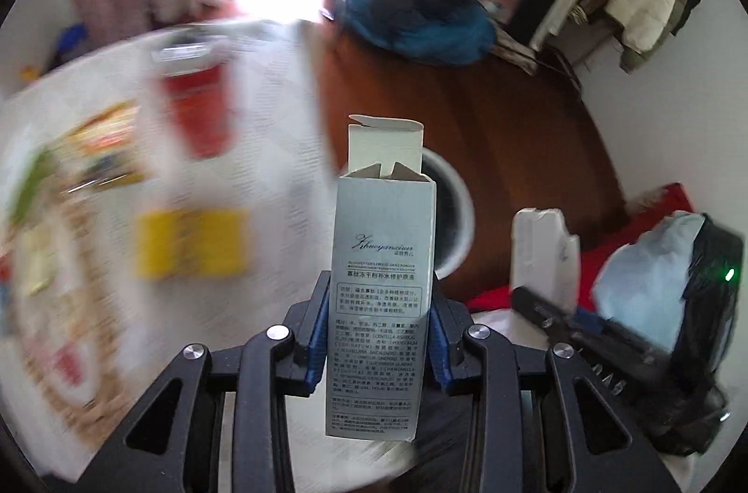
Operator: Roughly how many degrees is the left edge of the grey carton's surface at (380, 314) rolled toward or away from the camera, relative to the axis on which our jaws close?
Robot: 1 deg away
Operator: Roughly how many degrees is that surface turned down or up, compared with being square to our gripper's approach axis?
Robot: 24 deg up
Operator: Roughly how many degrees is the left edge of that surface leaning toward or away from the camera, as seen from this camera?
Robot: 1 deg toward
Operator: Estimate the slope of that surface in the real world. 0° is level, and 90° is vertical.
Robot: 22 deg
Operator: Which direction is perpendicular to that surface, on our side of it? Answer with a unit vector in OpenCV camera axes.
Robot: (0.00, 0.00, -1.00)
